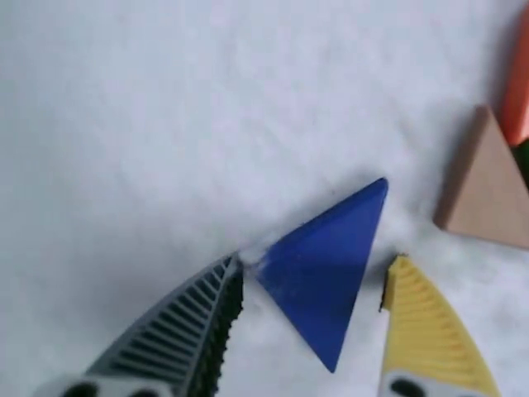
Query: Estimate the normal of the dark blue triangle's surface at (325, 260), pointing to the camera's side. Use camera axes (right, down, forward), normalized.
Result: x=-0.13, y=0.27, z=-0.95
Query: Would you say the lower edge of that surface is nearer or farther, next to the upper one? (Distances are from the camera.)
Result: farther
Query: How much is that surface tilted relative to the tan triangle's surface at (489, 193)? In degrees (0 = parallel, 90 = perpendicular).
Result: 10 degrees
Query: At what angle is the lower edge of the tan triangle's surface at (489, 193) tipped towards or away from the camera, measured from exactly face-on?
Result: 25 degrees away
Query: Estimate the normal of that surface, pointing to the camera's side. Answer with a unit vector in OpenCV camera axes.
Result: x=-0.02, y=0.38, z=-0.92
